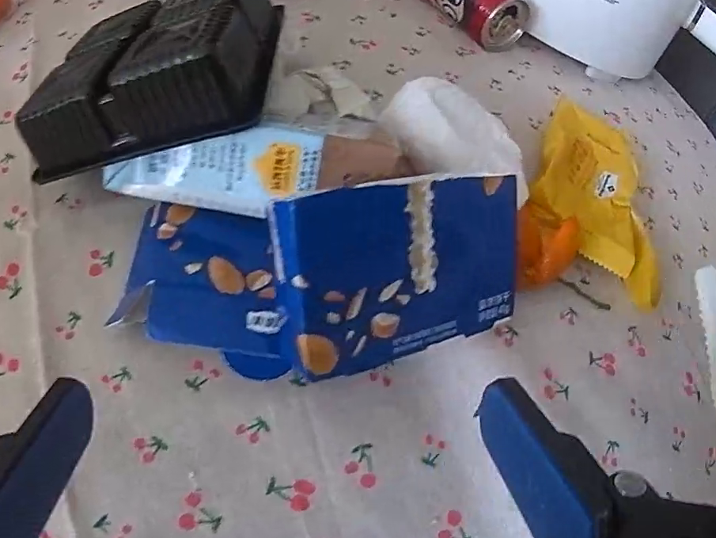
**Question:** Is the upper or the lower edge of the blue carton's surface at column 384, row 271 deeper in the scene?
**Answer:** lower

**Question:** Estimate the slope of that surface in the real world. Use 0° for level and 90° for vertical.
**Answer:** 44°

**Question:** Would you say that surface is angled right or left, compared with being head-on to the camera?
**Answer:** right

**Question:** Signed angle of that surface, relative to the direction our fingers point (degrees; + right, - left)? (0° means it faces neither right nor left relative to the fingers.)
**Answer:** 20

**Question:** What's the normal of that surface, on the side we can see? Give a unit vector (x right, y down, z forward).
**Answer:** [0.48, 0.24, -0.85]

